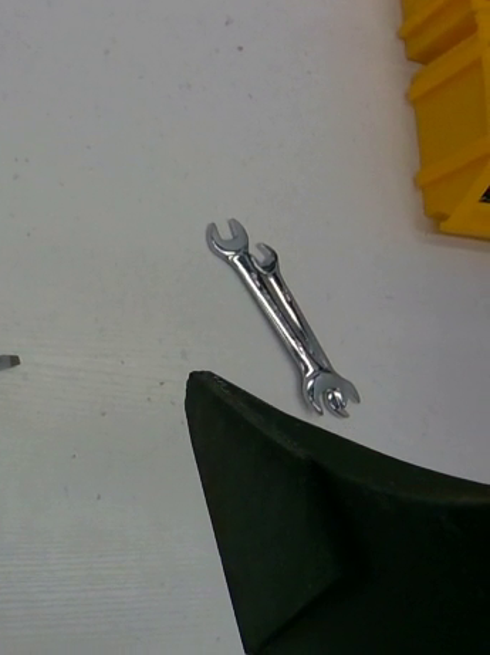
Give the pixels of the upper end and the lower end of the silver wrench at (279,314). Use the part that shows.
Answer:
(216,220) and (346,416)
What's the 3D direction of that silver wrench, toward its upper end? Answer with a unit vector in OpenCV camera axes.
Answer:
[-0.52, -0.84, -0.11]
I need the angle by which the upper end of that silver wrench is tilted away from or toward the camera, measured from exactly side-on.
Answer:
7° toward the camera
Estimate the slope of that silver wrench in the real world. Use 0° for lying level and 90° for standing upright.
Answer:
1°
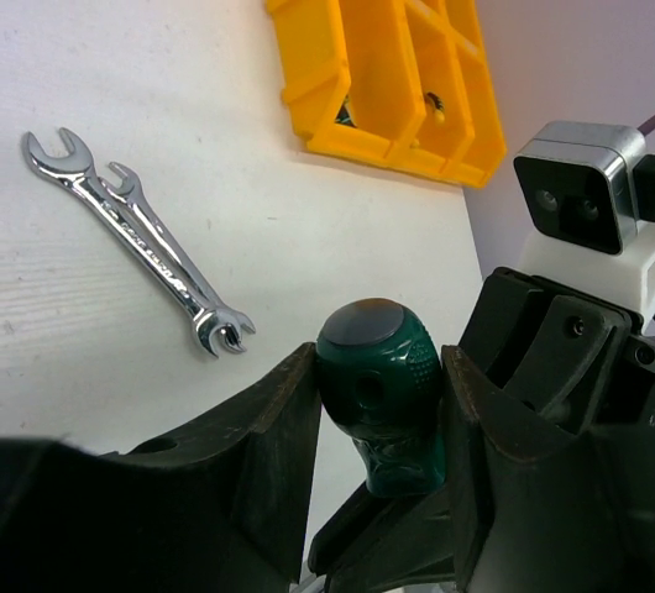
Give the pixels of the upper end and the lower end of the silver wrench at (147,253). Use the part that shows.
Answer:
(34,129) and (239,354)
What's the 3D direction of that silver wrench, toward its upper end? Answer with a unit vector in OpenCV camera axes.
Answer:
[-0.55, -0.75, -0.36]
